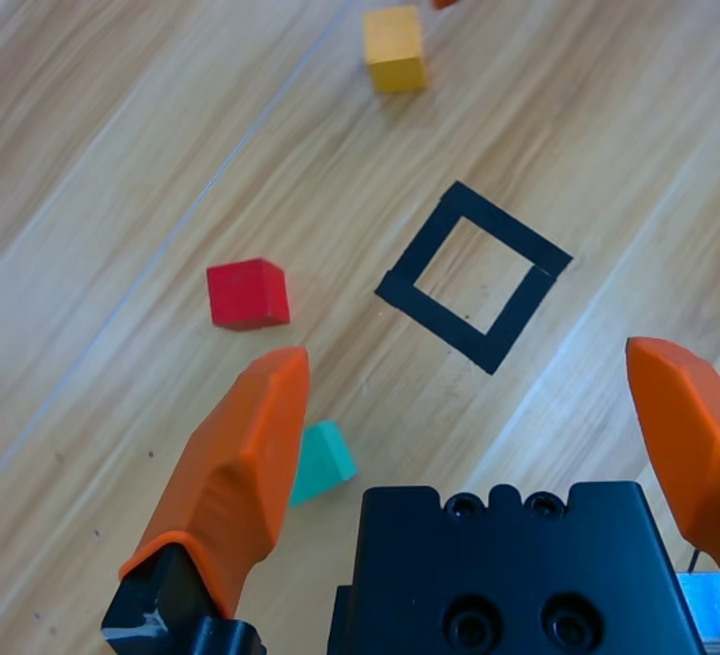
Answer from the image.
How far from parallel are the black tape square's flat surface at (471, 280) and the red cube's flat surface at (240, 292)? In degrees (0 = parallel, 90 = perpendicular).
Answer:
1 degree.
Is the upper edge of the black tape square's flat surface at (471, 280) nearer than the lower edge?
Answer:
No.
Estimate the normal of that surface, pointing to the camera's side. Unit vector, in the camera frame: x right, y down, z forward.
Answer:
(-0.21, -0.13, -0.97)
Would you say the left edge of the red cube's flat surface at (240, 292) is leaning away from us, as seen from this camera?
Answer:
Yes.
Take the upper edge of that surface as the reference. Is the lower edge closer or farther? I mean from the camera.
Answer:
Closer.
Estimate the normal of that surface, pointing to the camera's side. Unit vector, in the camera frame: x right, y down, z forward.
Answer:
(-0.22, -0.14, -0.96)
